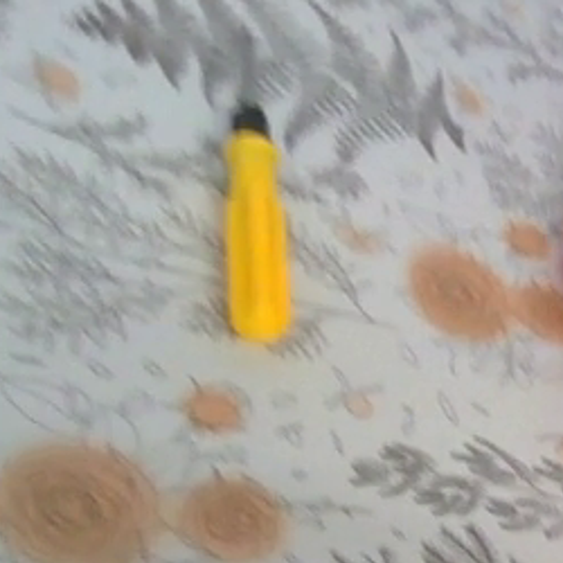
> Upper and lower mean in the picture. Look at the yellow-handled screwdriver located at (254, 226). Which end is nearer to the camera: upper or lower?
lower
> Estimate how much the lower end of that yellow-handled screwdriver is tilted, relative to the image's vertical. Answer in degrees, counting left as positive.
-4
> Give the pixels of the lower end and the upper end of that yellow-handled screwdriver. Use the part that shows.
(262, 341) and (246, 105)
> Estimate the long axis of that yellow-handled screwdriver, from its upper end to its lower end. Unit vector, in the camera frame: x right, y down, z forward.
(0.03, 0.78, -0.62)
